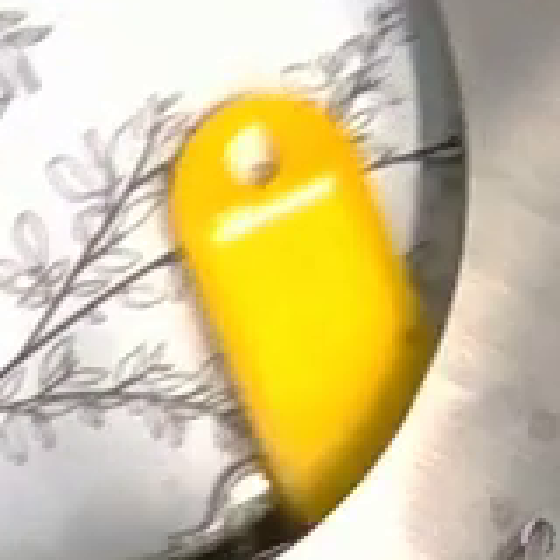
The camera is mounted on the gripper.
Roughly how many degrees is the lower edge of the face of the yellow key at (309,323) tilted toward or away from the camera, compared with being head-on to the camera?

2° away from the camera.

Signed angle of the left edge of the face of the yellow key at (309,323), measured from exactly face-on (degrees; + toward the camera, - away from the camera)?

23

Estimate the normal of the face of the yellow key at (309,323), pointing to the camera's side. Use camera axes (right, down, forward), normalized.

[0.37, 0.00, -0.93]

